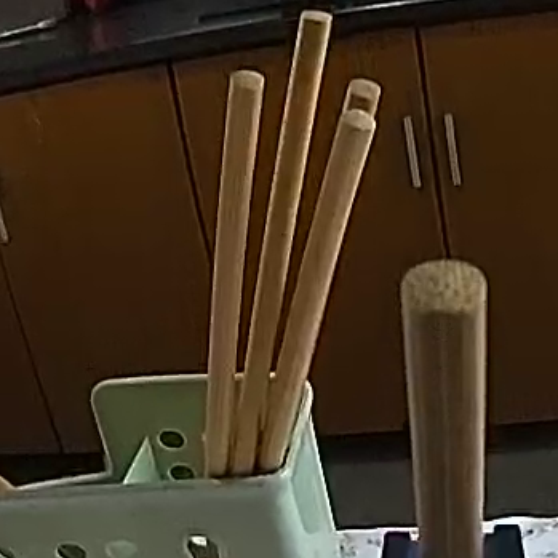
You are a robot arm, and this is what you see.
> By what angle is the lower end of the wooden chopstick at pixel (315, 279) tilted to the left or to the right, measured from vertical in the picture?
14 degrees left
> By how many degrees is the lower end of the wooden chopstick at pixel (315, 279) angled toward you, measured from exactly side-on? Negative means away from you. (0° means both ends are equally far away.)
-40
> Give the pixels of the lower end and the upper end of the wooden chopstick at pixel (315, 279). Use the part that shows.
(267, 472) and (366, 87)
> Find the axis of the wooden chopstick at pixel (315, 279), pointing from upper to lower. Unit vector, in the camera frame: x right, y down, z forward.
(-0.17, 0.76, 0.62)
